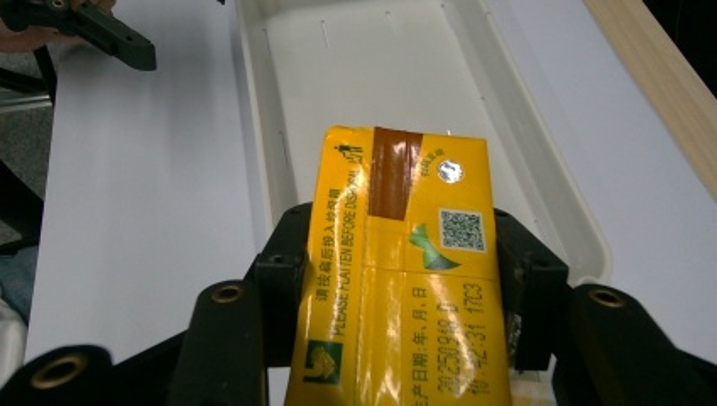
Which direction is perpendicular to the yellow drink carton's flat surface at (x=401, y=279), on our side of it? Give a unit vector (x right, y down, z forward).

[0.01, -0.44, -0.90]

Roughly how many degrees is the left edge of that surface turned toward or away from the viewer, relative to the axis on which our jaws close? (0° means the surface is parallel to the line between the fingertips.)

0 deg

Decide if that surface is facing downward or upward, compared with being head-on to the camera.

Up

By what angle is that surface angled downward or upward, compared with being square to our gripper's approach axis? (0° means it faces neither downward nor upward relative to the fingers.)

Up by 44 deg

